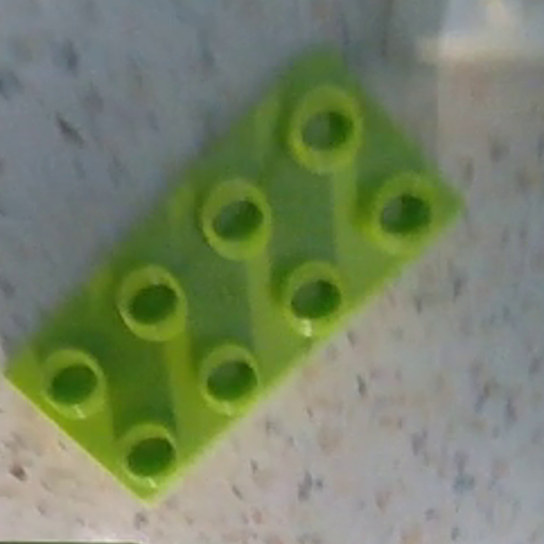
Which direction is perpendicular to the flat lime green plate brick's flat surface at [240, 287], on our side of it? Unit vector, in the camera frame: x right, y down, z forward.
x=0.23, y=0.12, z=-0.97

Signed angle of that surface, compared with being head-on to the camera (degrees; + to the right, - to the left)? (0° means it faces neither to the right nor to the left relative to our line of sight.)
11

